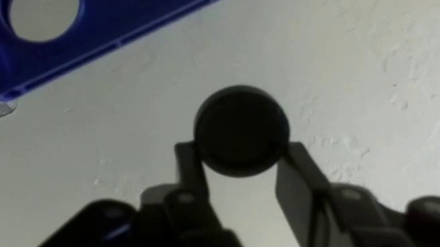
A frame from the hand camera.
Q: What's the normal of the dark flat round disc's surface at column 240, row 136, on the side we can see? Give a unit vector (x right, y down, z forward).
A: (0.04, -0.01, -1.00)
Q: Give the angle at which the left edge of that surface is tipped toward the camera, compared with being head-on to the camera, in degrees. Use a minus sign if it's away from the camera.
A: 5
